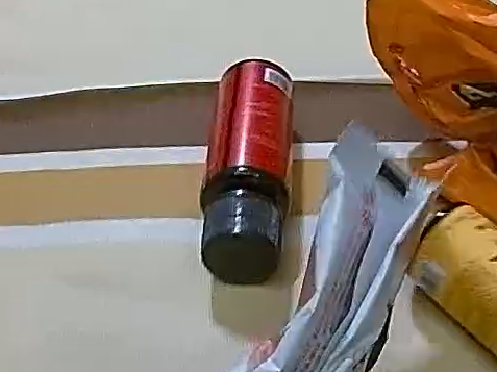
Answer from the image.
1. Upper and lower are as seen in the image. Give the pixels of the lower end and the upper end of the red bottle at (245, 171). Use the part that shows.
(237, 283) and (254, 59)
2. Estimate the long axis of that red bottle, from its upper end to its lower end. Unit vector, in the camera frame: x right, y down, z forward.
[-0.05, 0.74, -0.67]
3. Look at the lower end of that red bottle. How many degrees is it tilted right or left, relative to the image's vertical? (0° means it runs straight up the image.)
5° left.
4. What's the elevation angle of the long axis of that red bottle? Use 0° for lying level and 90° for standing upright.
5°.
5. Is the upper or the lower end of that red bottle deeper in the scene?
Upper.
